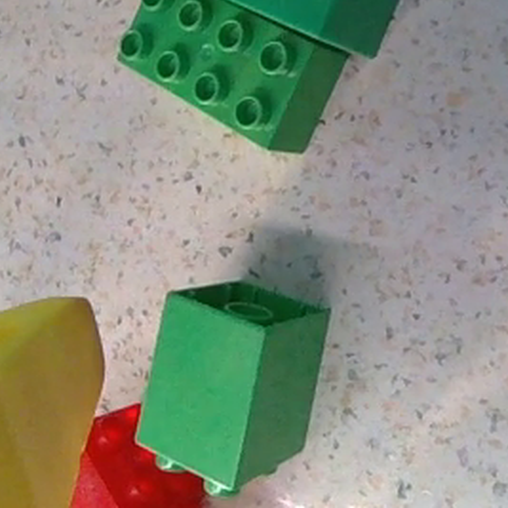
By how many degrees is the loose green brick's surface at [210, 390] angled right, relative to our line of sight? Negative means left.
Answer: -37
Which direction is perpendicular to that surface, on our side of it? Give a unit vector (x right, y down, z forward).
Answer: x=-0.55, y=0.05, z=-0.83
